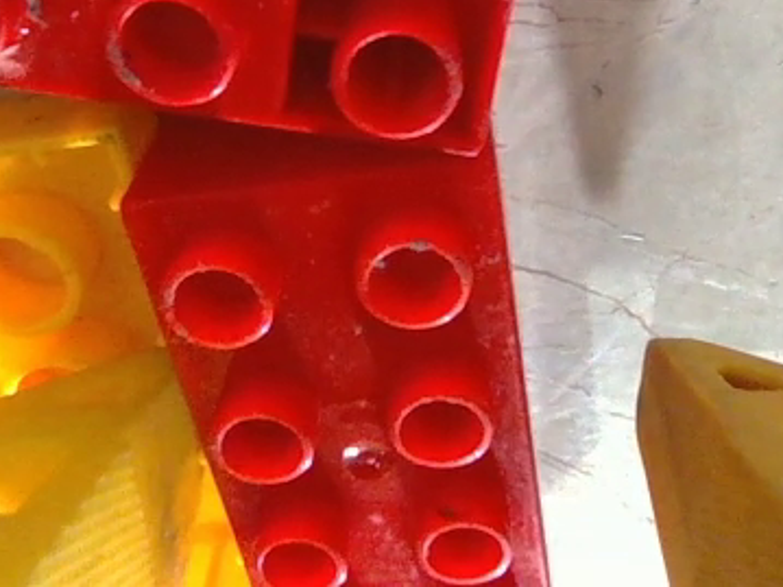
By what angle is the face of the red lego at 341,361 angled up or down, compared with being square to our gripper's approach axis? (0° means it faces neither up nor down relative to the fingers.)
3° up

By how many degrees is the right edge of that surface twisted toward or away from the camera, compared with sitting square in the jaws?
1° away

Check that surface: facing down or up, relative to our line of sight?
down

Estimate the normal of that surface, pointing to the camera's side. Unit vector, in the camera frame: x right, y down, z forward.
[-0.01, 0.62, -0.79]

